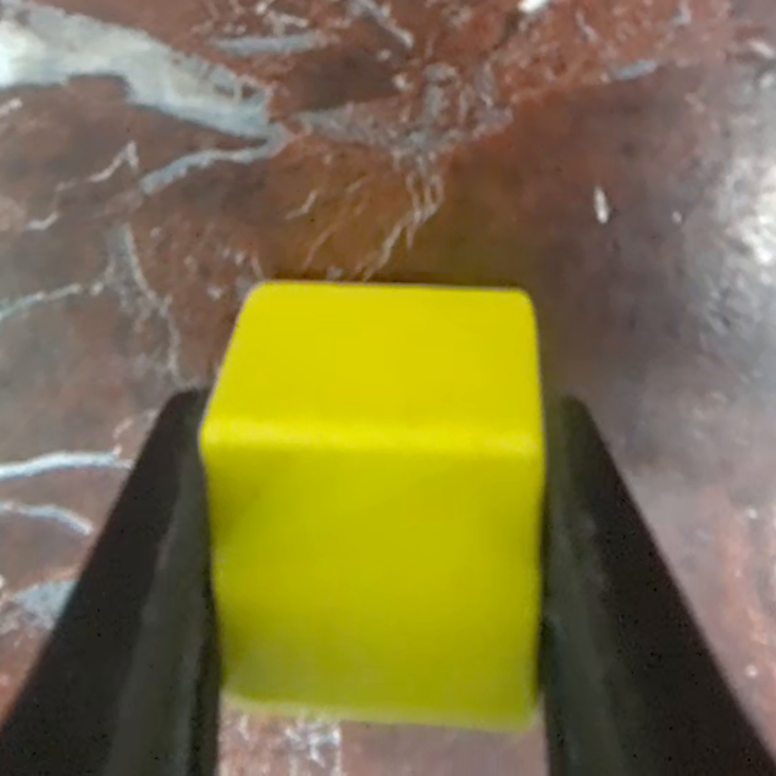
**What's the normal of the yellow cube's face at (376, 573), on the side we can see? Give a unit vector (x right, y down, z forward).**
(-0.11, 0.56, -0.82)

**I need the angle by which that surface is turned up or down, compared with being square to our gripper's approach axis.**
17 deg up

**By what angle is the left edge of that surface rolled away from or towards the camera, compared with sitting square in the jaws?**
6 deg away

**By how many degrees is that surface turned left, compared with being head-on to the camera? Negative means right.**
9

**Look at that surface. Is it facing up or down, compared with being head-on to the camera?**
down

